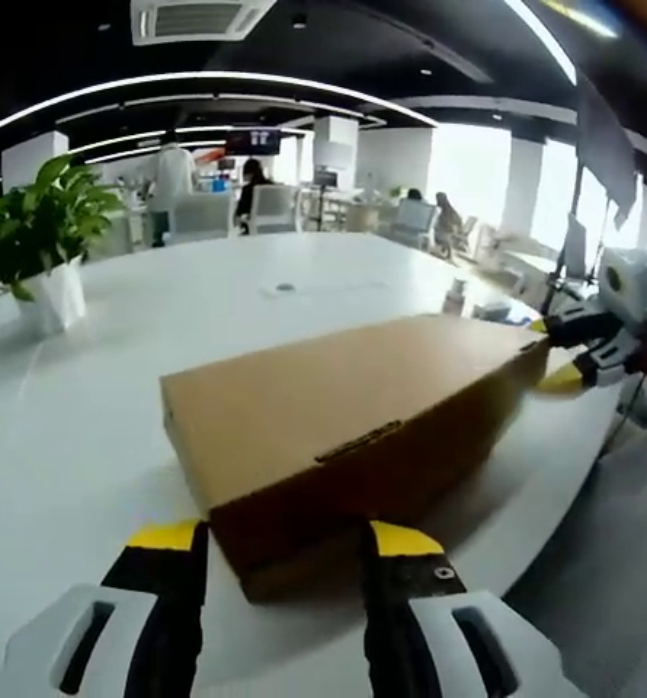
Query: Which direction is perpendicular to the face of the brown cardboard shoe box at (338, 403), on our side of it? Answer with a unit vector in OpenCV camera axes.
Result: [-0.03, -0.94, -0.34]
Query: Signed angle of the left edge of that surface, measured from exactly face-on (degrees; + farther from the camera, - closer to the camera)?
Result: 0
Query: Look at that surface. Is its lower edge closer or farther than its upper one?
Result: closer
